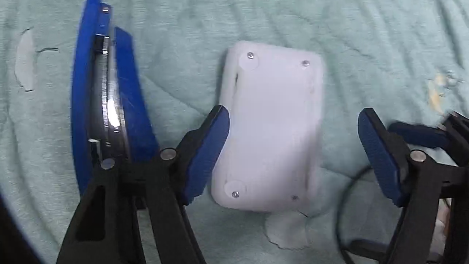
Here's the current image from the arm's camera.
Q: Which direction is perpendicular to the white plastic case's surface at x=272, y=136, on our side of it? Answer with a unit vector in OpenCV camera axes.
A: (0.02, 0.03, -1.00)
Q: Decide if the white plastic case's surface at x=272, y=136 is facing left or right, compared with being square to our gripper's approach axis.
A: right
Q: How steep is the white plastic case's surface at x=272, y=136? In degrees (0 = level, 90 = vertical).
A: 7 deg
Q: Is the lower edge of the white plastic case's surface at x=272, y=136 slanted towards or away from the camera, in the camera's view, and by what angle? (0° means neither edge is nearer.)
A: away by 3 deg
